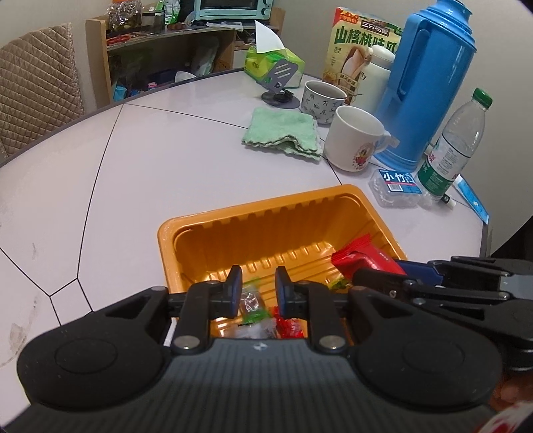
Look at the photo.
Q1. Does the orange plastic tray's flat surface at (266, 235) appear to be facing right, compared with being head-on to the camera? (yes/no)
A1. Yes.

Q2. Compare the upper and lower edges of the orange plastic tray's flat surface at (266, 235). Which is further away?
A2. Lower.

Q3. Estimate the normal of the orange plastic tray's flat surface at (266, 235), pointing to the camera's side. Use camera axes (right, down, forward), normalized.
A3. [0.42, 0.58, -0.70]

